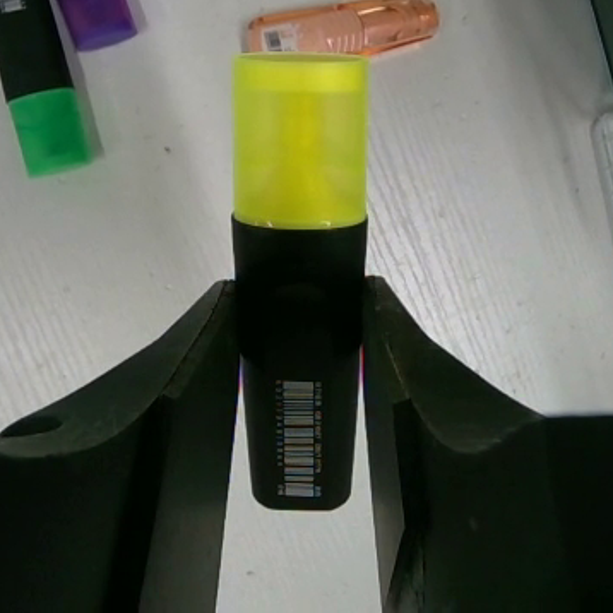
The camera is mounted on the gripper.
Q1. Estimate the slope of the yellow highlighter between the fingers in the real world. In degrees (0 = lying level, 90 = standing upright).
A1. 17°.

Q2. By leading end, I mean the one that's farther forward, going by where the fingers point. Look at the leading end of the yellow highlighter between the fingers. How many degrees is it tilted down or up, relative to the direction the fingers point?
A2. Up by 59°.

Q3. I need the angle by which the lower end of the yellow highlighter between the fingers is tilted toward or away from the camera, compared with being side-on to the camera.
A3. Away by 28°.

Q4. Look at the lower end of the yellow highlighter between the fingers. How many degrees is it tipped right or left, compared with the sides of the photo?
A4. Right by 1°.

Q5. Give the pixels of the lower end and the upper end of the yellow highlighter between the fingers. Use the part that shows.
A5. column 303, row 509 and column 298, row 53

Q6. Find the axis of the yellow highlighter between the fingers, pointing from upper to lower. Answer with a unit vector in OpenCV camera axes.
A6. x=0.01, y=0.89, z=0.46

